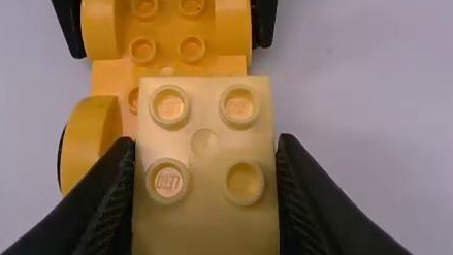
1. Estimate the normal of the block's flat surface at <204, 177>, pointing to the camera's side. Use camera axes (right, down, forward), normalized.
(0.01, -0.14, -0.99)
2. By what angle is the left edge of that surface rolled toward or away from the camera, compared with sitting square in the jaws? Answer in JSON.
{"direction": "away", "degrees": 2}
